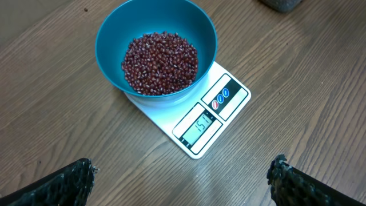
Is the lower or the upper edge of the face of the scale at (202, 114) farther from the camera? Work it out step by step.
Normal (right, down, forward): [0.06, -0.25, -0.97]
Result: upper
